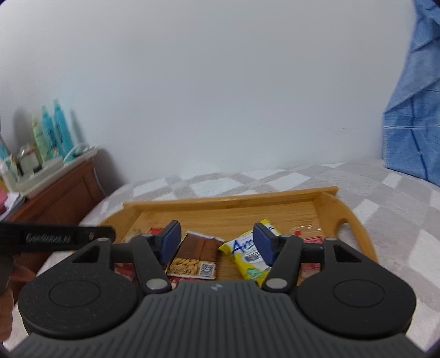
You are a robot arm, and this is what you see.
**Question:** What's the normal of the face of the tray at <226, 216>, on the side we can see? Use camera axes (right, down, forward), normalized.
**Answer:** [-0.19, -0.87, -0.45]

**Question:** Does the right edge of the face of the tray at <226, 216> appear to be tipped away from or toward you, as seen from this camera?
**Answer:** Toward.

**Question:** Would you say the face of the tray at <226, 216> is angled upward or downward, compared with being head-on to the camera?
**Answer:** Up.

